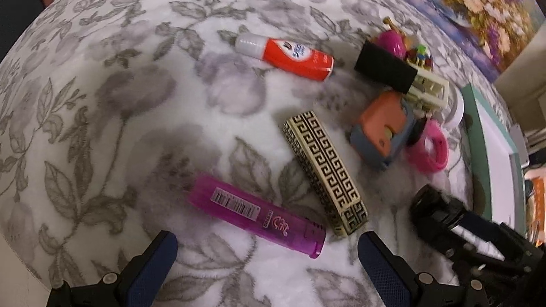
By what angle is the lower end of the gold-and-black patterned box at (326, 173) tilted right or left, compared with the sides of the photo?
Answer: 27 deg right.
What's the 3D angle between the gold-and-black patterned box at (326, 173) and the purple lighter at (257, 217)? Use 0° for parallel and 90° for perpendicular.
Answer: 40 deg.
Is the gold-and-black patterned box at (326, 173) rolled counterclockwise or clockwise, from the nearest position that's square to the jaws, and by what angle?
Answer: 29 deg counterclockwise.
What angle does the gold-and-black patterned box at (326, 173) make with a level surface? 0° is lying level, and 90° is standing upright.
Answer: 0 deg.
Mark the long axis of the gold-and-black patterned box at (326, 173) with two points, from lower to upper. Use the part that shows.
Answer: (354, 232) and (294, 115)
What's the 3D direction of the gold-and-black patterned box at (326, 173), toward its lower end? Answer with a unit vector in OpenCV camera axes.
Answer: (0.44, 0.87, -0.22)
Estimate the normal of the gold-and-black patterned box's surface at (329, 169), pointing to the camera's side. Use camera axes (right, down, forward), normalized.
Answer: (0.22, -0.34, -0.92)
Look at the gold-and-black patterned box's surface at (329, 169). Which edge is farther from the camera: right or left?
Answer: Right.
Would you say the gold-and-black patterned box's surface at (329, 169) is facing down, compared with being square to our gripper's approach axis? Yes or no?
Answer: No.
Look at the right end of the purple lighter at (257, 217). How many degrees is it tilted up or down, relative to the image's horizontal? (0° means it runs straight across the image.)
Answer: 24 deg down.
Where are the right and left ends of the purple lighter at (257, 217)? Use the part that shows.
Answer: (323, 244) and (193, 185)
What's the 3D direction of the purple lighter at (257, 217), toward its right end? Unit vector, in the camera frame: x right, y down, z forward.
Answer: (0.90, 0.43, 0.05)
